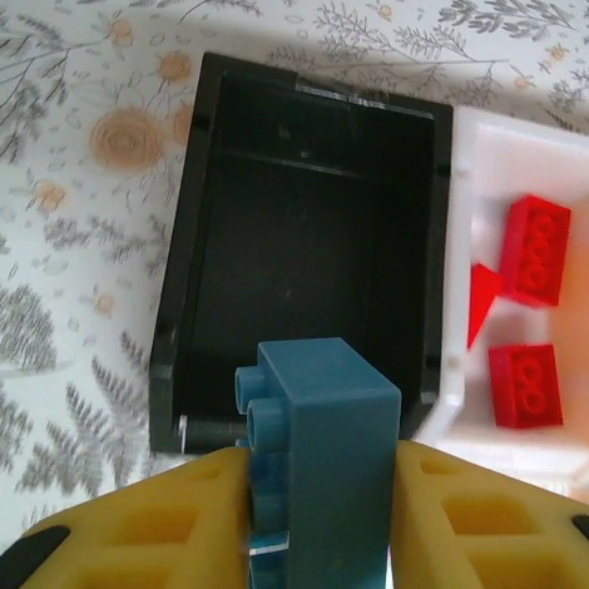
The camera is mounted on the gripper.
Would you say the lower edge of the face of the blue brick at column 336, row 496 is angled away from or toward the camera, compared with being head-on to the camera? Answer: away from the camera
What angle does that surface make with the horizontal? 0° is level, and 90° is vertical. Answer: 19 degrees
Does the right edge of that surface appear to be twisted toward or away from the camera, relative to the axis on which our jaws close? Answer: away from the camera
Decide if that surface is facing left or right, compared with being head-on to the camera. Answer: right
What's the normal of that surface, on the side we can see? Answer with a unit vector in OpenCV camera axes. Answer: x=0.21, y=0.18, z=-0.96
